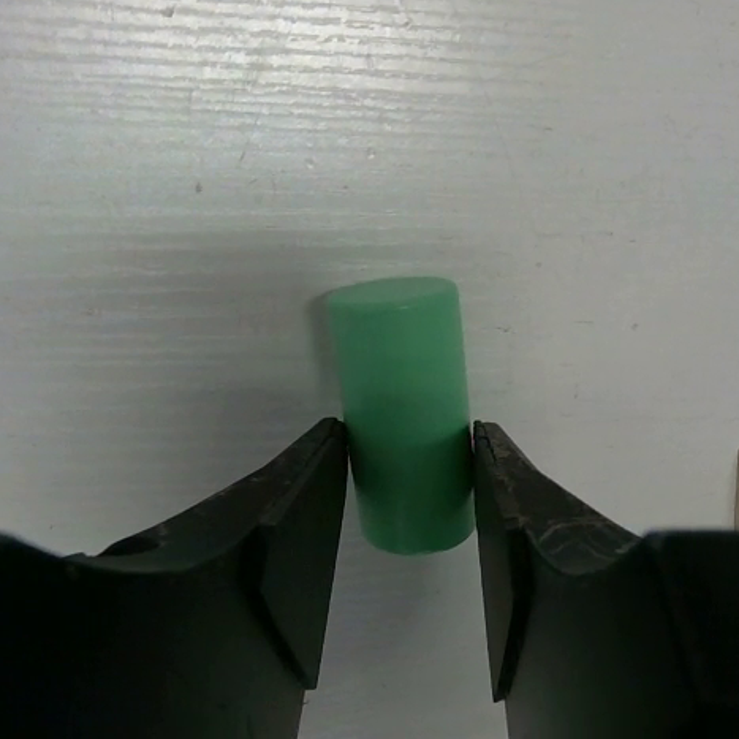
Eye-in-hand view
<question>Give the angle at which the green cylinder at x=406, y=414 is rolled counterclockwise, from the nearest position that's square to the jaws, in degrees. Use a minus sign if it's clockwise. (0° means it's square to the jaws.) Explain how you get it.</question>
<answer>Ends: upper x=391, y=278; lower x=421, y=553
Axis, lower to upper (right, down, forward): (-0.12, -0.96, -0.27)
Fingers: (0.07, -0.78, 0.62)
Result: 6</answer>
